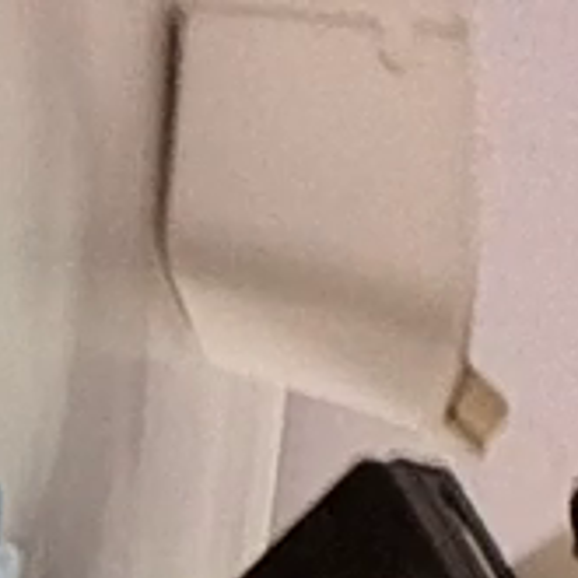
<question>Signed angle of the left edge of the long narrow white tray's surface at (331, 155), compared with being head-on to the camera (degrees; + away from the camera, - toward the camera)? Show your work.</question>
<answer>Normal (right, down, forward): [-0.12, -0.25, -0.96]
Result: 6</answer>
